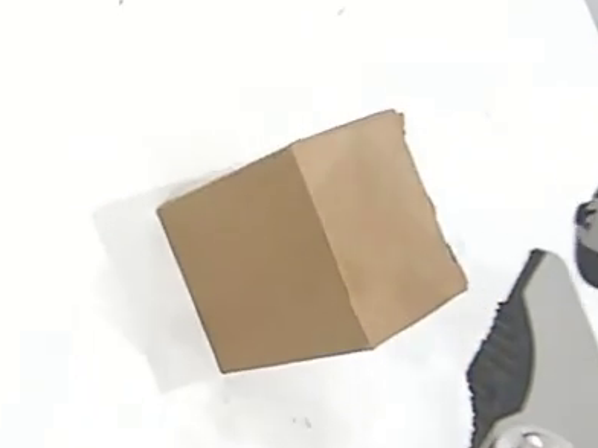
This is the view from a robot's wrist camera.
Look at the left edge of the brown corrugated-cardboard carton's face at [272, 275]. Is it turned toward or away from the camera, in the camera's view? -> away from the camera
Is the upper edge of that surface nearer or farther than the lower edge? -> nearer
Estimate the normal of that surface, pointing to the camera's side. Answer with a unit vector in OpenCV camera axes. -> [-0.55, 0.25, -0.79]
